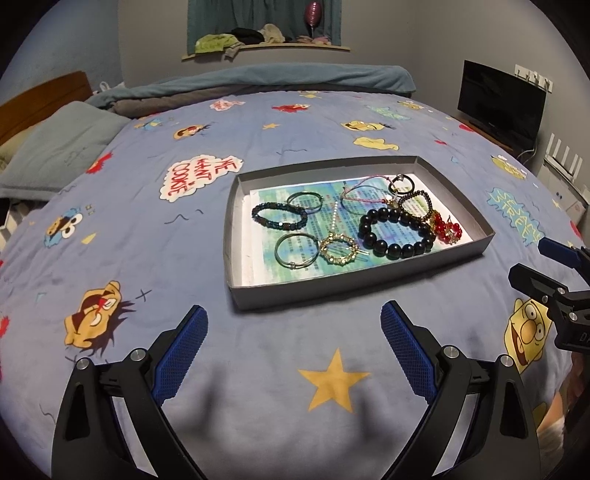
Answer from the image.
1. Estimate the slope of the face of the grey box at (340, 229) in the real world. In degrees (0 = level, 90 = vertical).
2 degrees.
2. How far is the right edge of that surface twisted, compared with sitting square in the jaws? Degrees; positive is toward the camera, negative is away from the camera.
4
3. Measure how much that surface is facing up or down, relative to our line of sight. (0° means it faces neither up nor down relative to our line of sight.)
Up by 47 degrees.
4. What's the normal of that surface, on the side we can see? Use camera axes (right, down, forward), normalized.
(-0.06, -0.70, -0.71)
